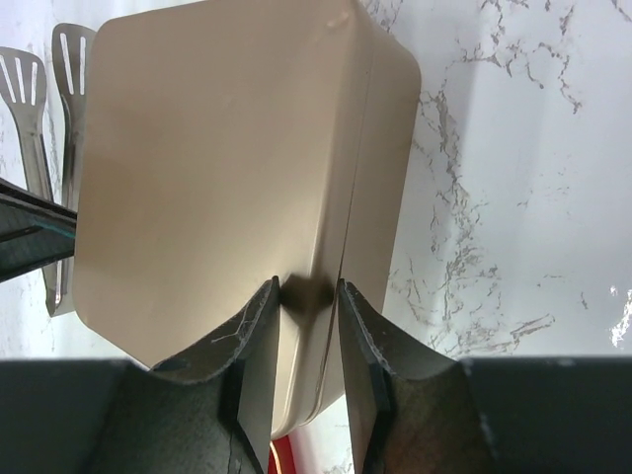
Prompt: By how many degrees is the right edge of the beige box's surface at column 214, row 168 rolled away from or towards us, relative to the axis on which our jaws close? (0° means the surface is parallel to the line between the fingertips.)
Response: 34° towards

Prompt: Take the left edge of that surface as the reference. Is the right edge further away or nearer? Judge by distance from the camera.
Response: Nearer

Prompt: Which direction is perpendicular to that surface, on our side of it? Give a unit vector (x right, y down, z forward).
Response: x=-0.55, y=0.01, z=-0.83

